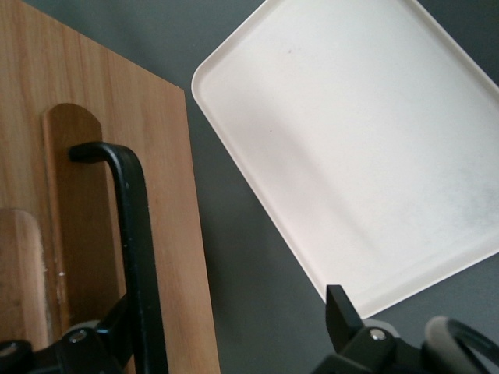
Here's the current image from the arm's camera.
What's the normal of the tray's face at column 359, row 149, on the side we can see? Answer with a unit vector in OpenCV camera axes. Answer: [-0.38, 0.01, -0.92]
